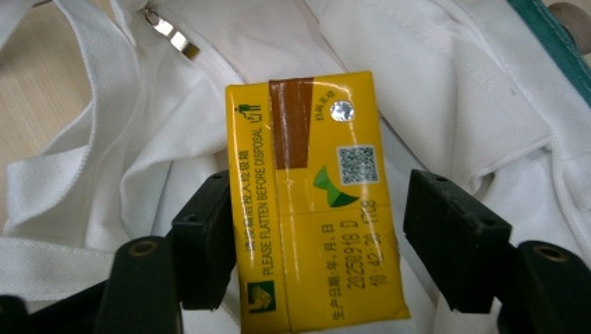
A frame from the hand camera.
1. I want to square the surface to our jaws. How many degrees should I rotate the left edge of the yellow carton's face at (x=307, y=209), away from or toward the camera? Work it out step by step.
Normal (right, down, forward): x=0.01, y=-0.18, z=-0.98
Line between the fingertips: x=1.00, y=0.01, z=0.01
Result: 0°
